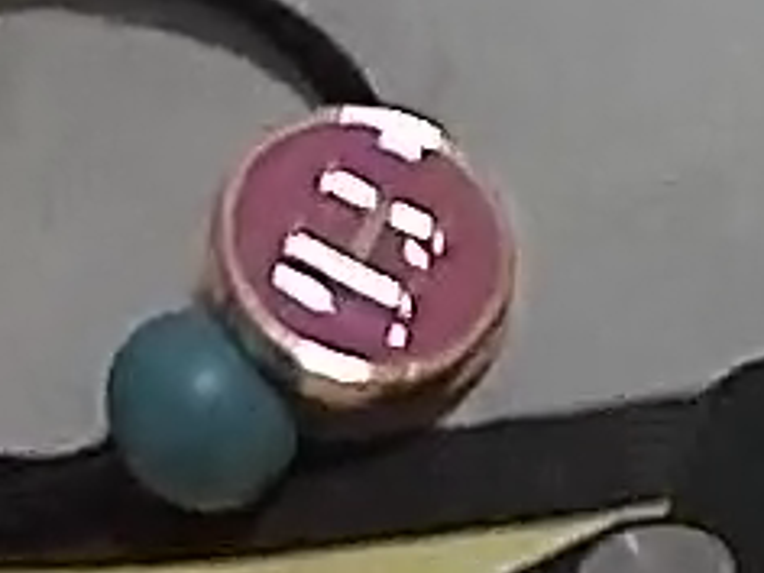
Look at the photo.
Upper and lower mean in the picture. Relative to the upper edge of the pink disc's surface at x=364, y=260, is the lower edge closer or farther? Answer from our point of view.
Closer
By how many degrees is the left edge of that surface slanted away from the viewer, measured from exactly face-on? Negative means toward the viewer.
-6
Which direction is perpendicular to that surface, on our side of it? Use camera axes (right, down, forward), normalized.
(0.09, -0.39, -0.92)
